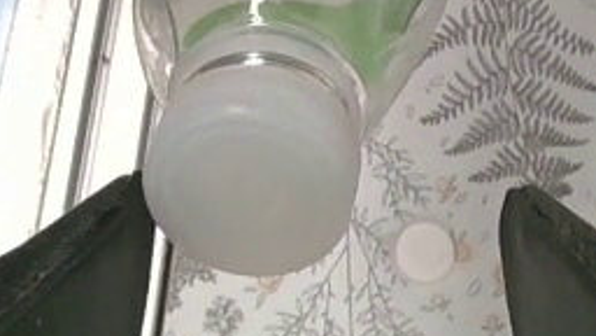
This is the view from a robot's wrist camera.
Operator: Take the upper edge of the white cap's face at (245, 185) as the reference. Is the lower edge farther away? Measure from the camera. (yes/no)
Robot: yes
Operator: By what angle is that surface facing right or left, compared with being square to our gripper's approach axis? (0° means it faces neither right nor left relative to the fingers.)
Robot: 1 deg right
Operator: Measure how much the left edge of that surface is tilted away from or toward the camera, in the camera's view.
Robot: 5 deg away
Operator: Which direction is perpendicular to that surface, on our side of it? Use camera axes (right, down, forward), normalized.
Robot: [-0.03, 0.52, -0.85]
